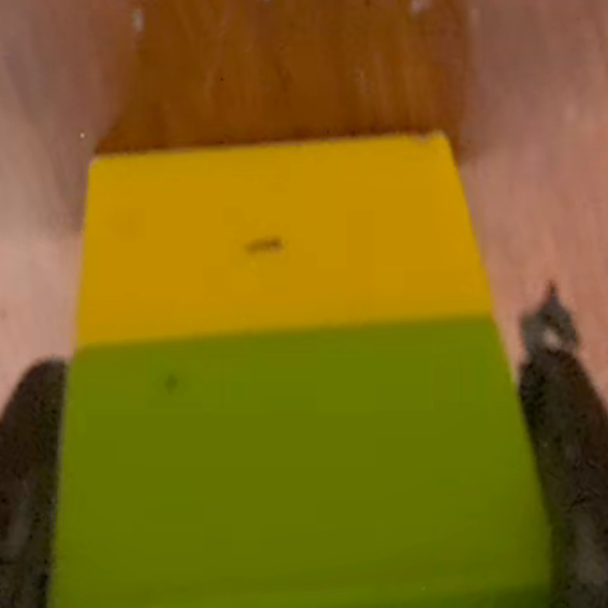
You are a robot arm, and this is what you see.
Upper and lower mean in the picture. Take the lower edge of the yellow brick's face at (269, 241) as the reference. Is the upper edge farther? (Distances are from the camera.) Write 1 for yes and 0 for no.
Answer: 1
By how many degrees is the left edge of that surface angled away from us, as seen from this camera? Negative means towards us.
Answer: 6
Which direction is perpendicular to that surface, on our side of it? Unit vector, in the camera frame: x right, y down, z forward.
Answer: [-0.05, -0.72, -0.69]
